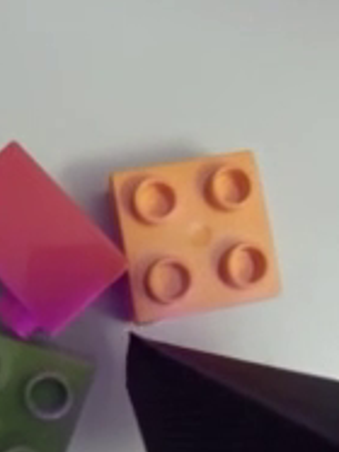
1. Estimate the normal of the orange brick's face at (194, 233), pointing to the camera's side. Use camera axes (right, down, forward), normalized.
x=0.14, y=-0.16, z=-0.98
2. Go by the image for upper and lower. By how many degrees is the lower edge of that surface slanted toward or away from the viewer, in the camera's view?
8 deg toward
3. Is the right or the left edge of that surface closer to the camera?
left
